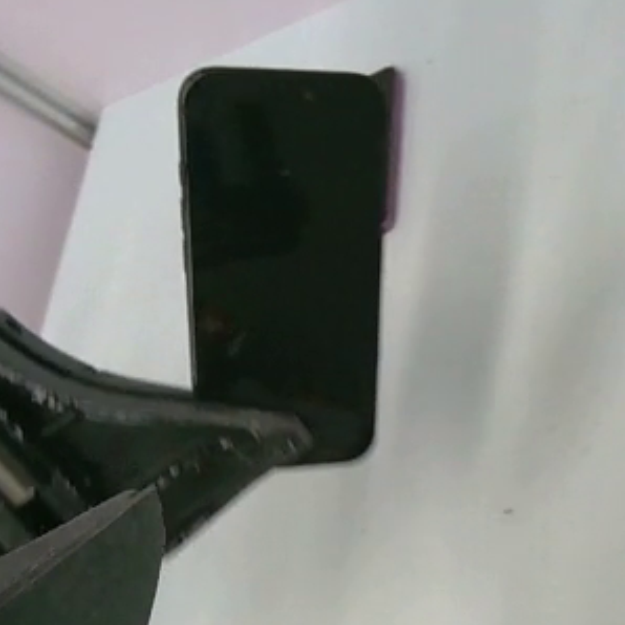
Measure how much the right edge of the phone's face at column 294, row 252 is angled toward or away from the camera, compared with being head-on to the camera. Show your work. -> Normal (right, down, forward): x=0.14, y=0.28, z=-0.95
Result: 7 deg away.
